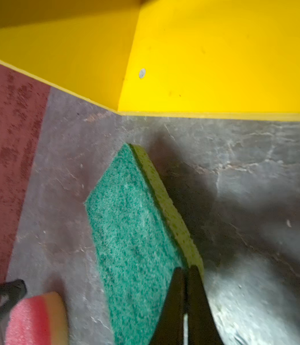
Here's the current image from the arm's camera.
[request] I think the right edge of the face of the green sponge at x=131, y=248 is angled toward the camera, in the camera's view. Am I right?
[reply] yes
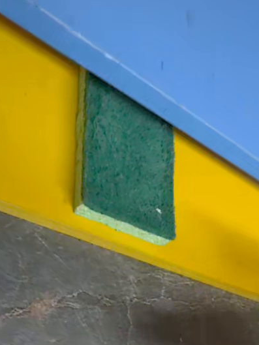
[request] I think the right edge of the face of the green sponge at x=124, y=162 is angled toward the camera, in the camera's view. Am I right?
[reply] no
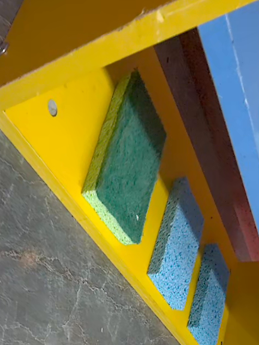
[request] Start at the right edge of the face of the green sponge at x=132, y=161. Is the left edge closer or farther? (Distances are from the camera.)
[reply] closer
